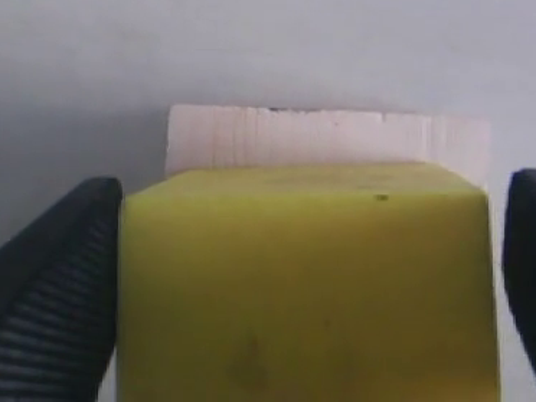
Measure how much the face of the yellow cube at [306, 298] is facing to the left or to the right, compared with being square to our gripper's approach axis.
to the left by 1°
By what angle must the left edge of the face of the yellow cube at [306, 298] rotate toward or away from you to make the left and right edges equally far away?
0°
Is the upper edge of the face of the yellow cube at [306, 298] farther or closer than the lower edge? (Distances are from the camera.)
closer
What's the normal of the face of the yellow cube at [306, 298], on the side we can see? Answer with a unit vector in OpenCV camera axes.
x=-0.05, y=0.08, z=-0.99
